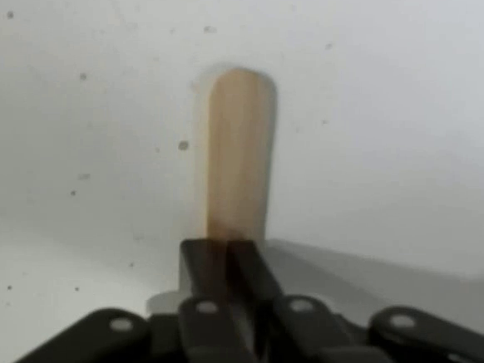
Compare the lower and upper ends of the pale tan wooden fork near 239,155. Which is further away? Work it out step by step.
Ends: lower 234,240; upper 243,68
Axis, upper to lower (right, down, forward): (-0.04, 0.93, 0.36)
Result: Lower
